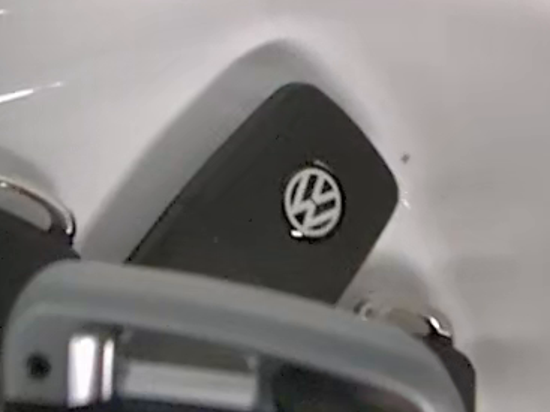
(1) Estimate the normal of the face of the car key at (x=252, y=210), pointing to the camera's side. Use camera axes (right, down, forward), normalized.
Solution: [0.41, -0.03, -0.91]
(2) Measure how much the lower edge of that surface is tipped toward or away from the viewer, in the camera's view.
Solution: 2° toward the viewer
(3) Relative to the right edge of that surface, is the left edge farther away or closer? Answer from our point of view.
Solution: Closer
